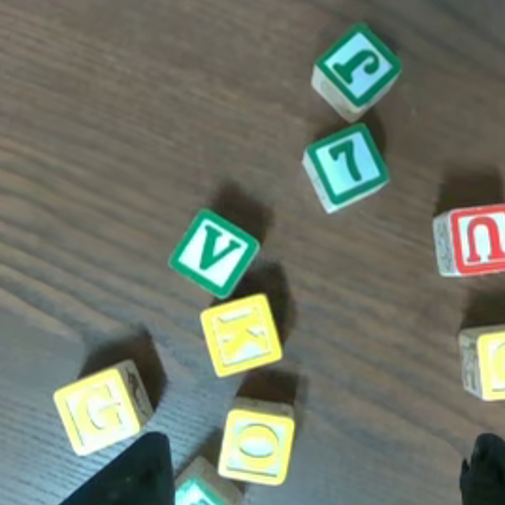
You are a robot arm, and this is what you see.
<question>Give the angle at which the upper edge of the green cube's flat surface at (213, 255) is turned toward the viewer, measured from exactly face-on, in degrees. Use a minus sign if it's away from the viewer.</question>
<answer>-3</answer>
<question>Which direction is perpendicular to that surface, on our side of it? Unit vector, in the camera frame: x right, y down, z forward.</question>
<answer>[-0.05, -0.06, -1.00]</answer>
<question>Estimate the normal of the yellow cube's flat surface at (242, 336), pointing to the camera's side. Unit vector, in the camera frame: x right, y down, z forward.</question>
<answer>[-0.04, -0.02, -1.00]</answer>
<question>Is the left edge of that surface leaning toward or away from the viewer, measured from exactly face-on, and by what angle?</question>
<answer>3° away.</answer>
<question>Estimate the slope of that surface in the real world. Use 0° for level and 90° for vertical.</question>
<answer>1°.</answer>
